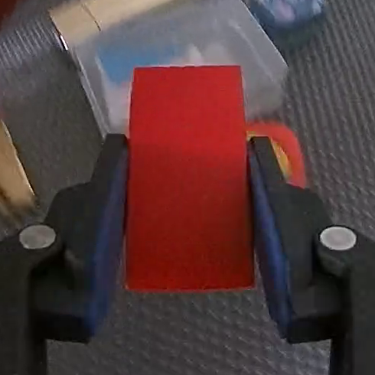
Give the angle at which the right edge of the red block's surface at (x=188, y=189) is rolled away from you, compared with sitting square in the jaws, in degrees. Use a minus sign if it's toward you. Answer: -1
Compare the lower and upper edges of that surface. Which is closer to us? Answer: The lower edge.
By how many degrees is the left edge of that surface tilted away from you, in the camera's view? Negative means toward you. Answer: 1
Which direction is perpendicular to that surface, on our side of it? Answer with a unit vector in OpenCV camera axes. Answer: (-0.02, -0.23, -0.97)
